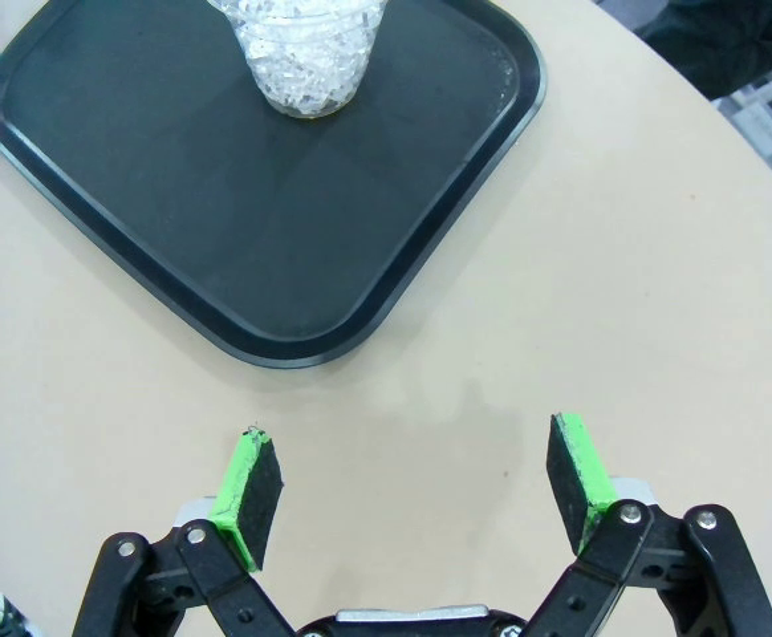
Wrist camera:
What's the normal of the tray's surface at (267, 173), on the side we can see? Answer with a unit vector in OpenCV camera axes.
[0.06, -0.16, -0.98]
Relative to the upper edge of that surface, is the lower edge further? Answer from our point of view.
no
